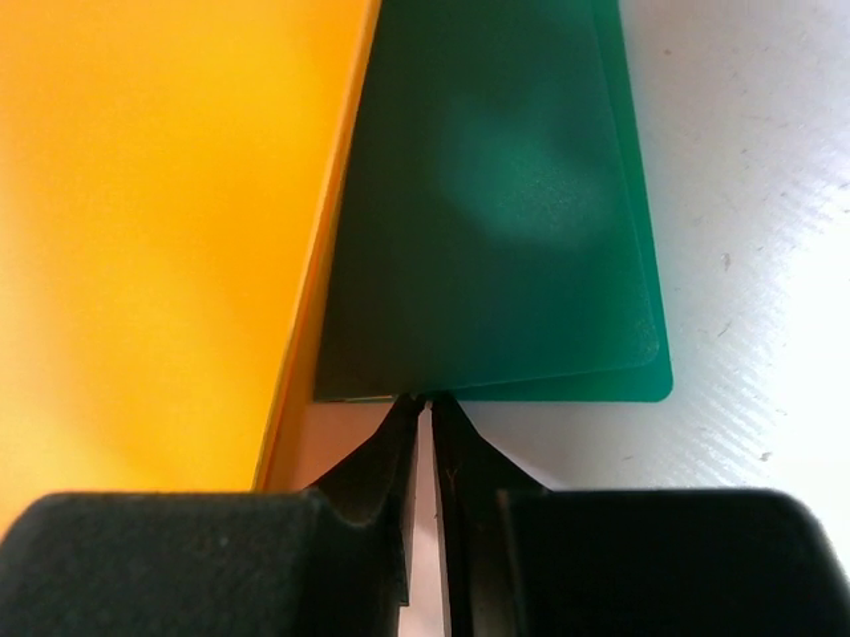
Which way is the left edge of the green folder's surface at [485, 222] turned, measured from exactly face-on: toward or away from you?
Away from me
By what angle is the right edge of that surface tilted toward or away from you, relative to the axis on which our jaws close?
22 degrees toward me
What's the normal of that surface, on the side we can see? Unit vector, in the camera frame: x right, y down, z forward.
[-0.38, 0.18, -0.91]
